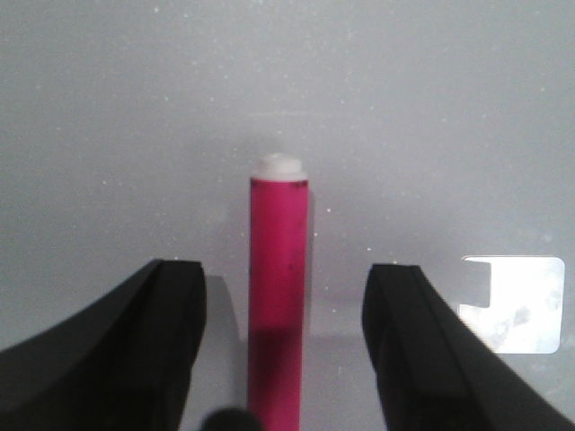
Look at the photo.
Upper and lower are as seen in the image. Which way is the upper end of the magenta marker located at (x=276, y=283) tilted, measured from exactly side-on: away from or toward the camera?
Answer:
toward the camera
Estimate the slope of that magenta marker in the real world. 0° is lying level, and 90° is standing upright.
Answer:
4 degrees
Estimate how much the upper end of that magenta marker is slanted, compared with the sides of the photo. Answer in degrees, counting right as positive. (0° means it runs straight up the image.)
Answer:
1
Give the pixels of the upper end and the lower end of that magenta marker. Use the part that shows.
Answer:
(x=278, y=154) and (x=274, y=430)
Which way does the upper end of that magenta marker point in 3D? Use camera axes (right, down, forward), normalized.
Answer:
x=0.02, y=-0.97, z=-0.24
